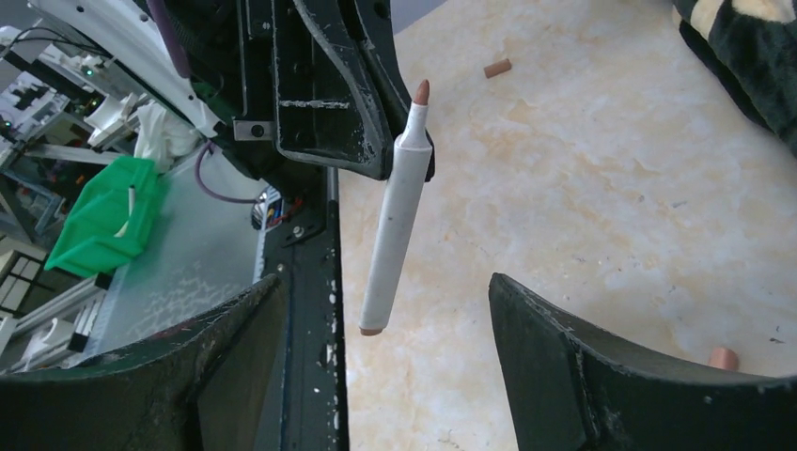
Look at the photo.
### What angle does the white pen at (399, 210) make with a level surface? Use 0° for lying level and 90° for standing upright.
43 degrees

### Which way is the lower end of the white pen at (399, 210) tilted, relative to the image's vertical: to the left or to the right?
to the left

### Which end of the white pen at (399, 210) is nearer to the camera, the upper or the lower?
the upper end

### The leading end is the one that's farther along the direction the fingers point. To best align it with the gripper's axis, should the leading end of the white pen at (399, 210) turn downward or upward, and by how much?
turn it downward by 71 degrees

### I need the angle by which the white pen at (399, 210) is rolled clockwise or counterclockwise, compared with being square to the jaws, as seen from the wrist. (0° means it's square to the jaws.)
clockwise by 11 degrees

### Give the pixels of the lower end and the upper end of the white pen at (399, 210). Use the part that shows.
(371, 336) and (427, 80)

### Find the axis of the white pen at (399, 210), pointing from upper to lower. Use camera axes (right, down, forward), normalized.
[-0.19, 0.85, 0.49]

